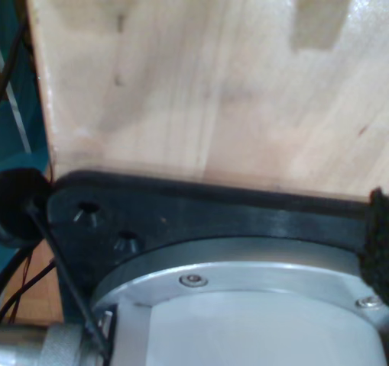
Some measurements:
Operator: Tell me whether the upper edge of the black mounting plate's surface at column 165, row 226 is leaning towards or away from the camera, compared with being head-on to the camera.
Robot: towards the camera
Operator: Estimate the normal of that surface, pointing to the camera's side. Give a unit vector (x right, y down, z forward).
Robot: x=-0.04, y=0.73, z=-0.68
